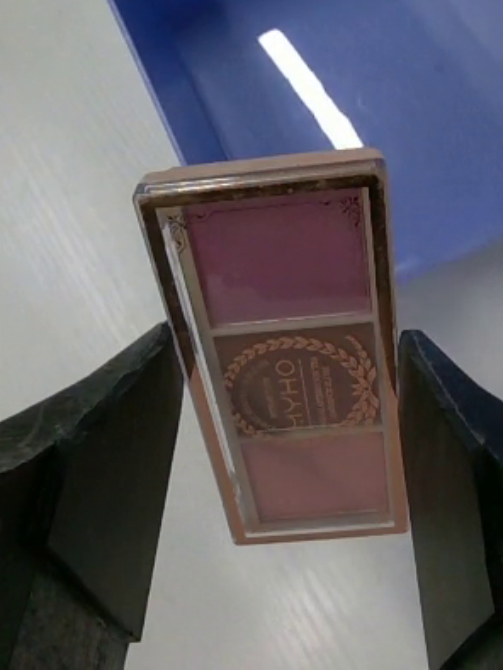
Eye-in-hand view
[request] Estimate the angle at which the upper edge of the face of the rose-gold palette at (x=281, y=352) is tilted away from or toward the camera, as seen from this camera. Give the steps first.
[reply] Normal (right, down, forward): x=-0.06, y=0.60, z=-0.80
Result: Toward by 38°.
